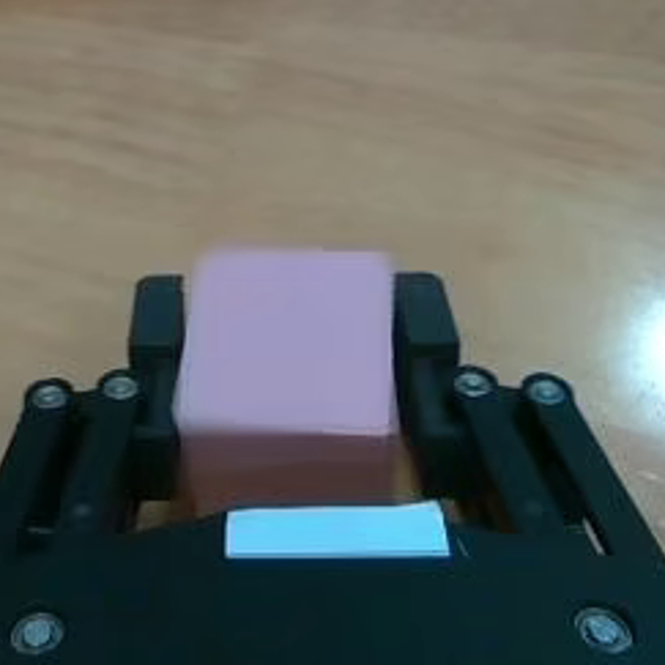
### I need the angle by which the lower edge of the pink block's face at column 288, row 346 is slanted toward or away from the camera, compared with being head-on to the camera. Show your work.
Normal (right, down, forward): x=0.02, y=-0.65, z=-0.76
Result: toward by 40°

